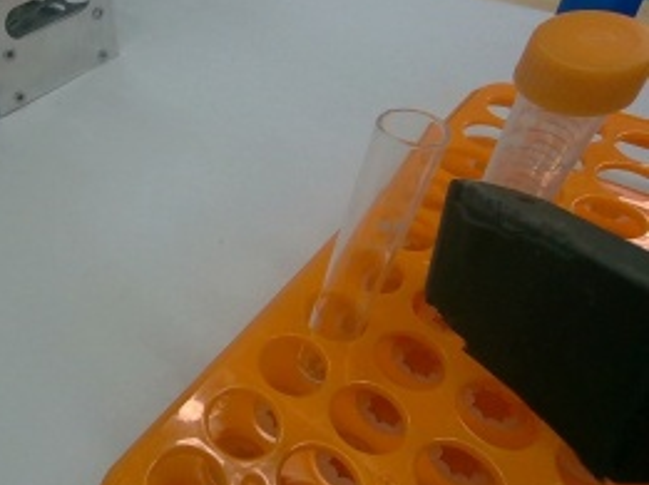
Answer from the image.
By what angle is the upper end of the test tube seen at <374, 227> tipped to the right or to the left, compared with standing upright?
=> to the right by 4 deg
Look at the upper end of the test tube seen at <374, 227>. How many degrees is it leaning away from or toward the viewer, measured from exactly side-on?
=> toward the viewer by 41 deg
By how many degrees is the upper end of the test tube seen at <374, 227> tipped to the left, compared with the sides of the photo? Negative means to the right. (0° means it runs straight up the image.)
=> -23
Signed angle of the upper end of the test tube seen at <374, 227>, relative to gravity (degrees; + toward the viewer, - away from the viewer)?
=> -5
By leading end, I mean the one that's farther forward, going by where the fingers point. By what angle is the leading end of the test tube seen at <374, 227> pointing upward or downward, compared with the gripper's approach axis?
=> downward by 66 deg
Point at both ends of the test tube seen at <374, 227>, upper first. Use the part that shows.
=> <422, 111> and <327, 337>
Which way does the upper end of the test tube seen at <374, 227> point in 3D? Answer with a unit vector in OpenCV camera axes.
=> [0.24, -0.71, -0.66]
